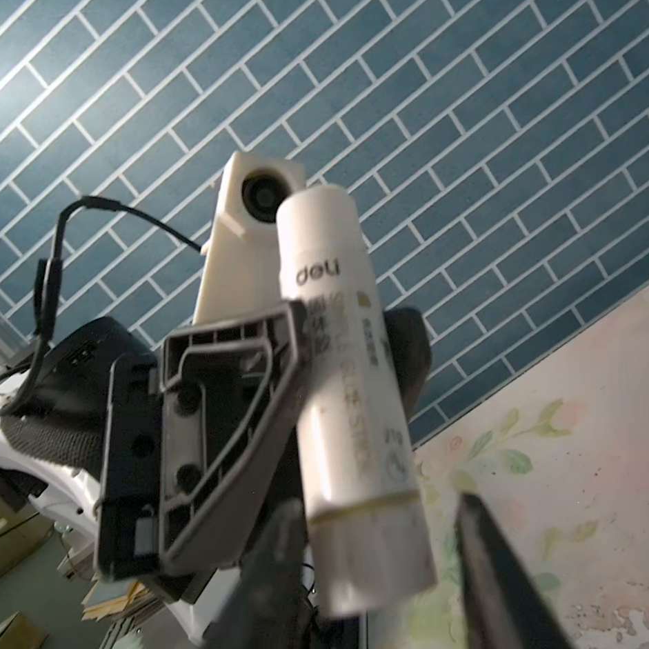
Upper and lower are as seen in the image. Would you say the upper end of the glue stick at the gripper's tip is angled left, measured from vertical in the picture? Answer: yes
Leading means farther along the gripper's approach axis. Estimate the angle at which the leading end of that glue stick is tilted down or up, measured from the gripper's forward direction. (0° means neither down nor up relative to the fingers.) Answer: up by 36 degrees
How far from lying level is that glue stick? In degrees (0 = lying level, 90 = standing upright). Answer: 43 degrees
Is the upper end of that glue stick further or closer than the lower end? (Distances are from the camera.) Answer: further
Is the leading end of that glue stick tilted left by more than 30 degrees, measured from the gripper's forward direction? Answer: no
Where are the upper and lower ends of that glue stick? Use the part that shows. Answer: [317, 184] and [385, 608]
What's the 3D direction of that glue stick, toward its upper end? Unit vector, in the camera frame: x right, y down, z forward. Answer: (-0.15, -0.93, 0.35)
